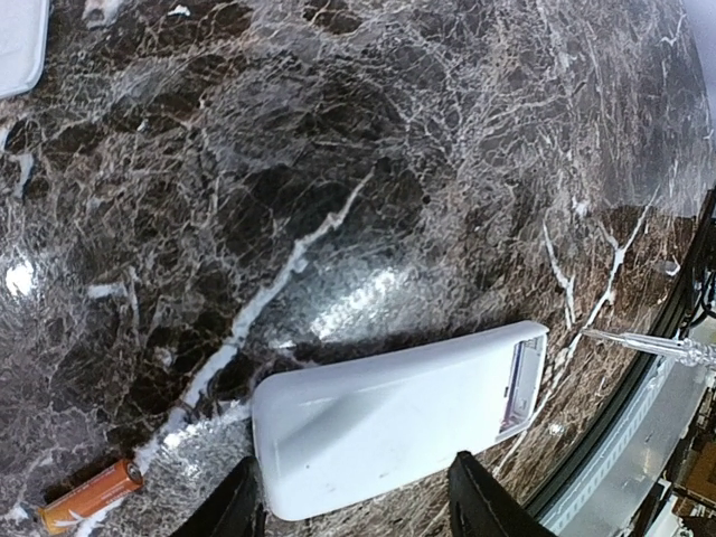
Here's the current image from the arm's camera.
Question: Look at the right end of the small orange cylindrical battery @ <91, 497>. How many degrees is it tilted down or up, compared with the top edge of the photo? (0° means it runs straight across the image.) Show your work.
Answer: Ends: right <138, 468>; left <44, 525>
Result: 32° up

